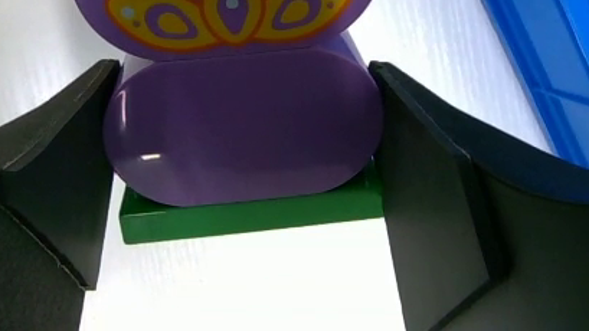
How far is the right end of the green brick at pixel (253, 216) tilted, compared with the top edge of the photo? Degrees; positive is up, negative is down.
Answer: 7
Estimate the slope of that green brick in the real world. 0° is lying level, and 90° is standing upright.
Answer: 2°
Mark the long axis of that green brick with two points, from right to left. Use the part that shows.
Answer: (383, 201) and (120, 231)
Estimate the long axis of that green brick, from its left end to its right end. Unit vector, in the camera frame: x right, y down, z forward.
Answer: x=0.99, y=-0.12, z=0.01
